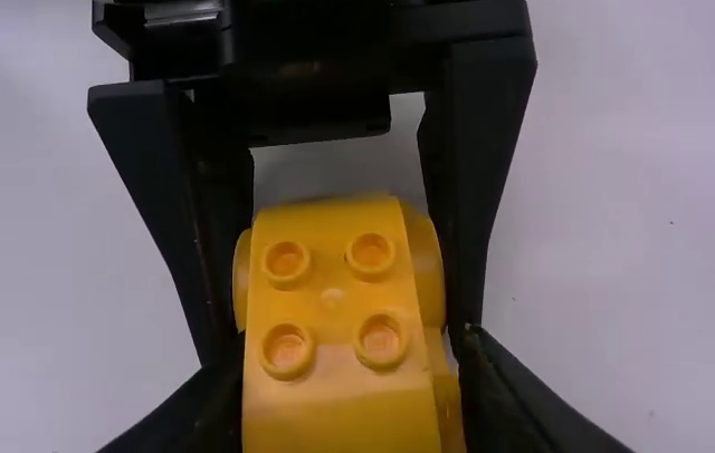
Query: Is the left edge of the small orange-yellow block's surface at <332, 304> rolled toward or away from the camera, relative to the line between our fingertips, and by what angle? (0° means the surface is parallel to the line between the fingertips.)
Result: away by 1 degree
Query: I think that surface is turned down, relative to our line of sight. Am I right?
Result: no
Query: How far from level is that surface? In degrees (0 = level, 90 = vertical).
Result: 2 degrees
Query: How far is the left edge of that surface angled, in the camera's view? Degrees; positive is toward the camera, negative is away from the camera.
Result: -5
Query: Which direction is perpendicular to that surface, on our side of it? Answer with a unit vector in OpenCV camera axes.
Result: (-0.03, -0.53, -0.85)
